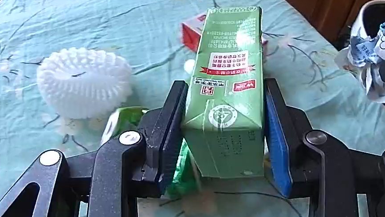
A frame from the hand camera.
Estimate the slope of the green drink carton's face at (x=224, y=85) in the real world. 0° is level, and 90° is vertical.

7 degrees

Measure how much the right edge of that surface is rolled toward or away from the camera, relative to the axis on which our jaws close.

3 degrees toward the camera

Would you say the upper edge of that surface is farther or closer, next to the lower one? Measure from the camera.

farther

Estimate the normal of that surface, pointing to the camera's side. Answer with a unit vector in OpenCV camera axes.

(-0.12, -0.52, -0.85)

